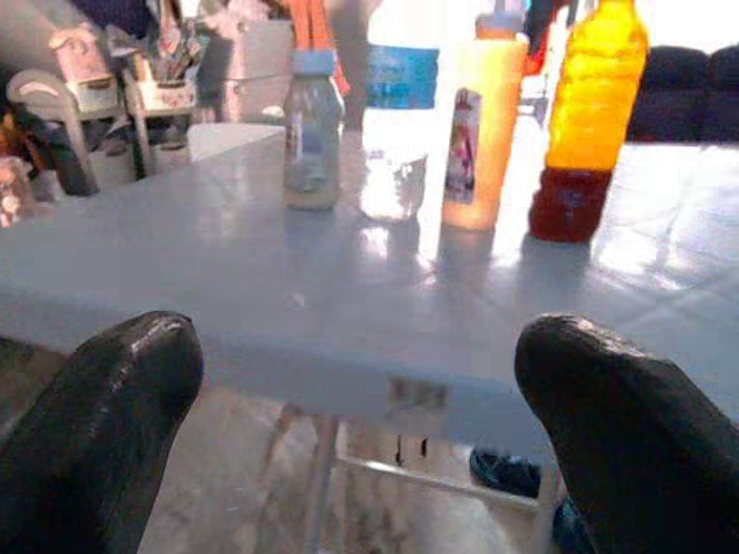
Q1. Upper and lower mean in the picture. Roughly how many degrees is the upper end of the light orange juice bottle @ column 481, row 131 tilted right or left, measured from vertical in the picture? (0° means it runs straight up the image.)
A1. 8 degrees right

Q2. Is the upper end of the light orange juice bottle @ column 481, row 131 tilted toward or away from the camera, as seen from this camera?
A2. Toward

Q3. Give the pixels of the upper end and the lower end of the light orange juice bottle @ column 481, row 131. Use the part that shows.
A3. column 496, row 21 and column 467, row 229

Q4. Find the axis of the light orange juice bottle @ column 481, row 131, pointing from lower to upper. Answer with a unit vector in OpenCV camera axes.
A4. x=0.05, y=-0.91, z=-0.42

